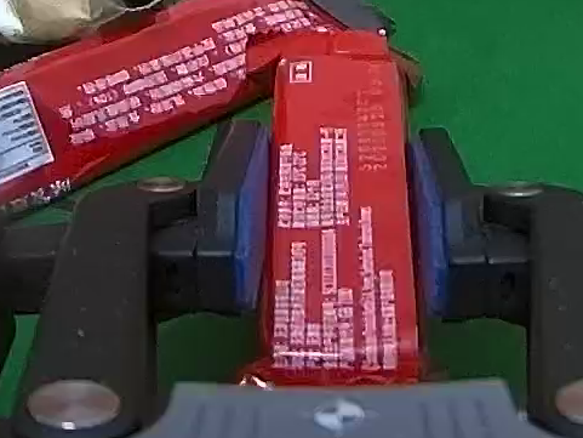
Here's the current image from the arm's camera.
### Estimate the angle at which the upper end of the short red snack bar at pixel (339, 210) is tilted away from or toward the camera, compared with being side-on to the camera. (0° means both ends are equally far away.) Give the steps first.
Ends: upper (340, 32); lower (338, 387)
Axis, lower to upper (right, down, forward): x=0.04, y=-0.78, z=0.62
Result: Away by 41 deg.

